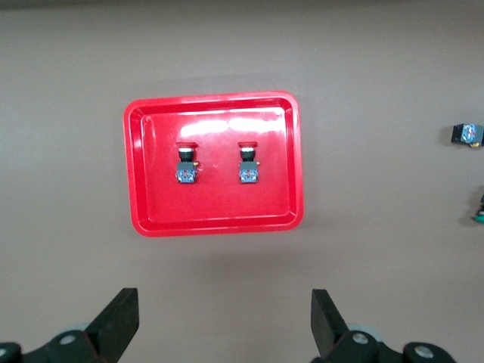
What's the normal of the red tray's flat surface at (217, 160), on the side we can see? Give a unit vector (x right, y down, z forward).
x=-0.03, y=0.07, z=-1.00
